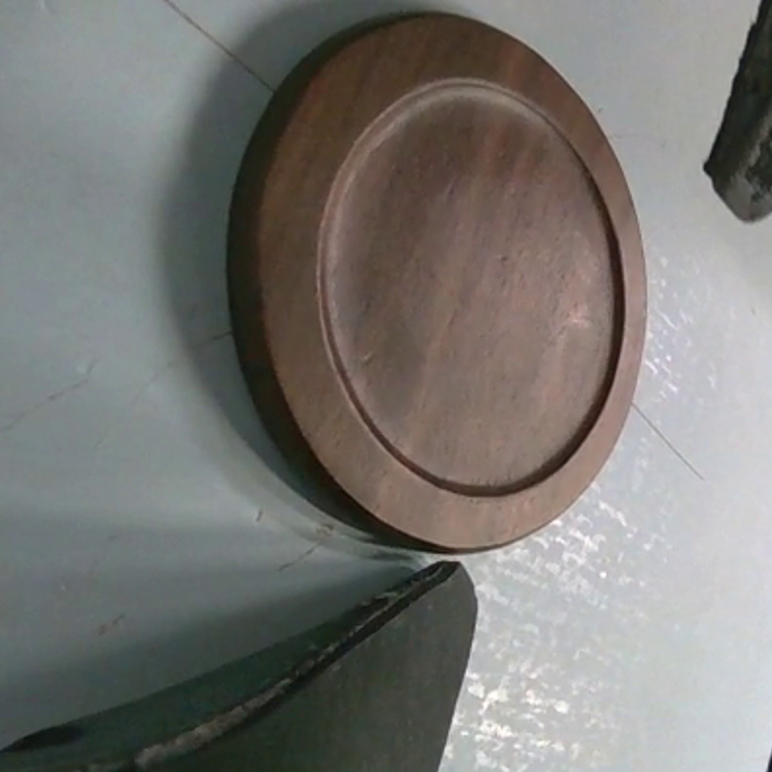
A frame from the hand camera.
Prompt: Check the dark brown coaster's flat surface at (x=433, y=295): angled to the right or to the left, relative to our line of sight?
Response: To the right

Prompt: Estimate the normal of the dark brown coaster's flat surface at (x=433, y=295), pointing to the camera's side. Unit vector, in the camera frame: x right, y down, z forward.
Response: [0.62, 0.05, -0.78]

